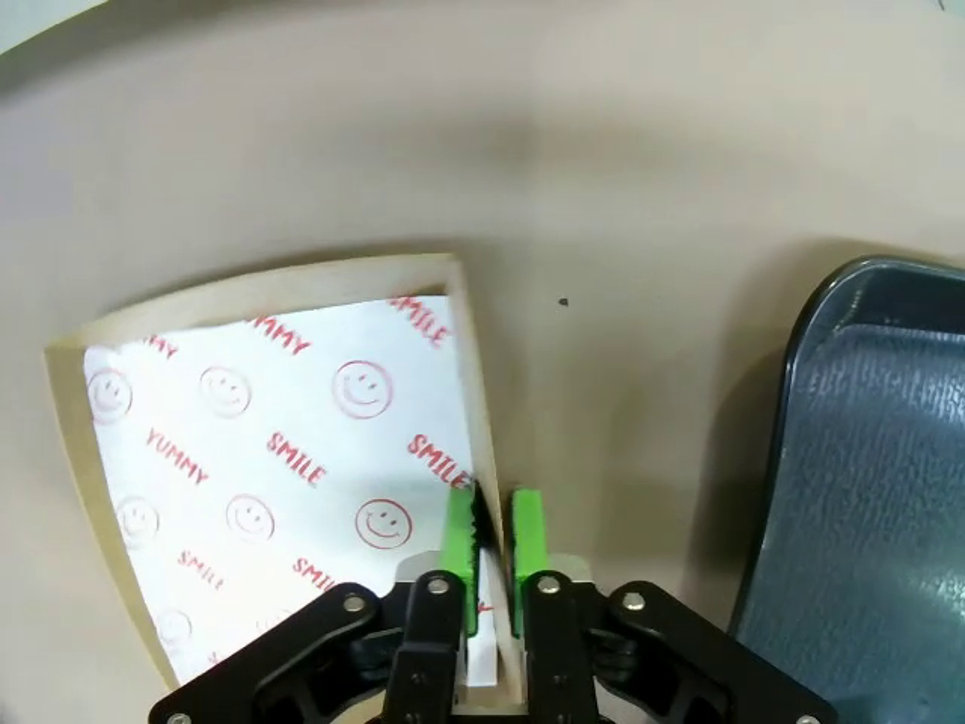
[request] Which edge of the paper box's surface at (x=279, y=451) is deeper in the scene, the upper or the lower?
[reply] lower
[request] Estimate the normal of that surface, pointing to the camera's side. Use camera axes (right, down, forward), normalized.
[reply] x=-0.06, y=0.18, z=-0.98
